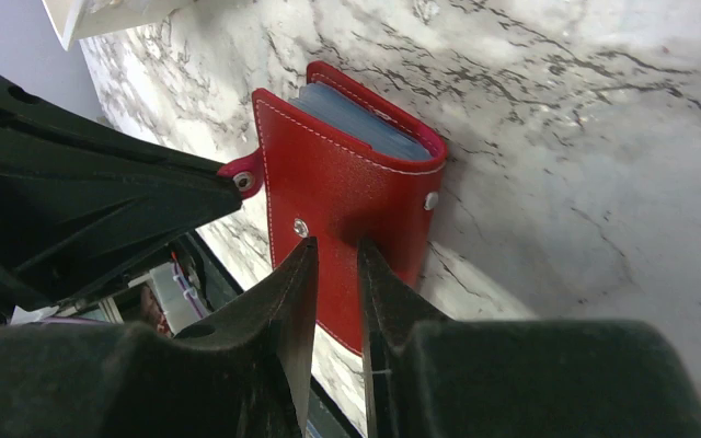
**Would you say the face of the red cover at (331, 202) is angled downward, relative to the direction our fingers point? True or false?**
False

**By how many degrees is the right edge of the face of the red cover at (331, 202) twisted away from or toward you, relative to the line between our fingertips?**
40° toward

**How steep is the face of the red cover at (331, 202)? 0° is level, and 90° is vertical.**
10°

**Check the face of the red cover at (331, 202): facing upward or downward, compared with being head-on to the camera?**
Down

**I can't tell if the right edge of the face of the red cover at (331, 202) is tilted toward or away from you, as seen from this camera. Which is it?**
Toward

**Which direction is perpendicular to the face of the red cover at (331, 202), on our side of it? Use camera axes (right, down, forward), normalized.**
x=-0.65, y=0.46, z=-0.61

